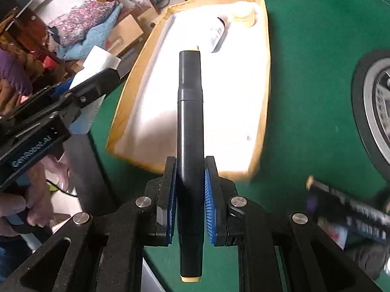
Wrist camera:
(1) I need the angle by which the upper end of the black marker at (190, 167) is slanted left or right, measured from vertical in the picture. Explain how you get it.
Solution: Ends: upper (189, 50); lower (191, 282)
Result: 0°.
